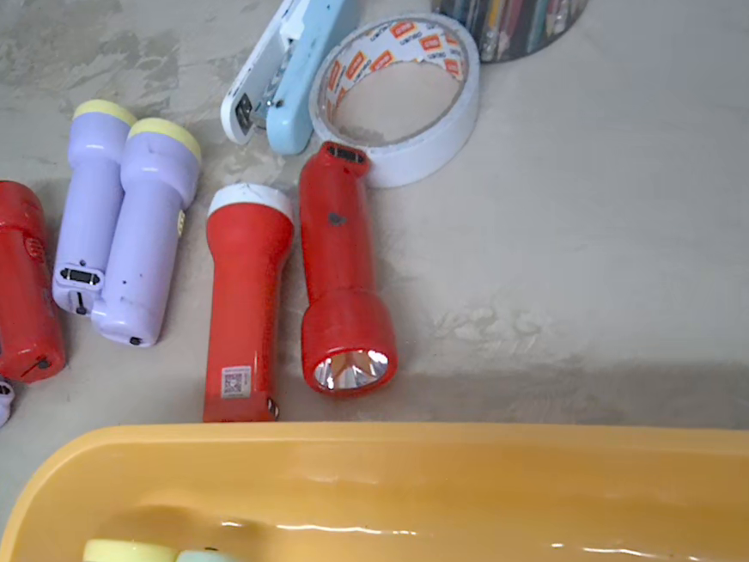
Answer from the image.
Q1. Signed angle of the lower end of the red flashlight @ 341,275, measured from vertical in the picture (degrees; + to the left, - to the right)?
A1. -5

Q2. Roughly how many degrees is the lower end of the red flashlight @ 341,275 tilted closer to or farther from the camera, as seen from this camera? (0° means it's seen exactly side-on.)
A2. closer by 36 degrees

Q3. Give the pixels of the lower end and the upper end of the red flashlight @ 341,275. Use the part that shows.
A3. 351,395 and 329,141

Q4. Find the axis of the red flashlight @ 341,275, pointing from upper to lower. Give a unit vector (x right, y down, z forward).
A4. [0.12, 0.82, -0.56]

